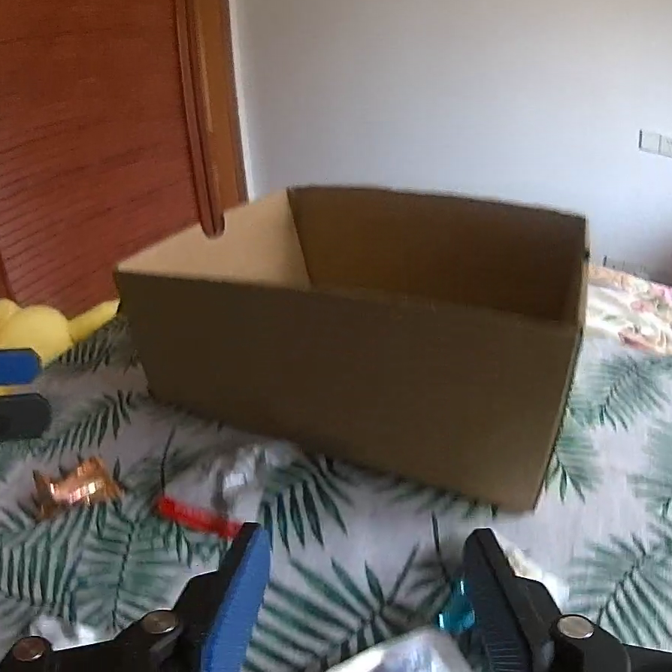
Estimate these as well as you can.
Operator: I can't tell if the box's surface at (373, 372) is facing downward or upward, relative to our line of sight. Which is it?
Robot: down
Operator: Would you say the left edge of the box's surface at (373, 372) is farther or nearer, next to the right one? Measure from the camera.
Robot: farther
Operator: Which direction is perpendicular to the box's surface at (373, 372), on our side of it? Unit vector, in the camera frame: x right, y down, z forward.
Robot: [-0.46, 0.50, -0.73]
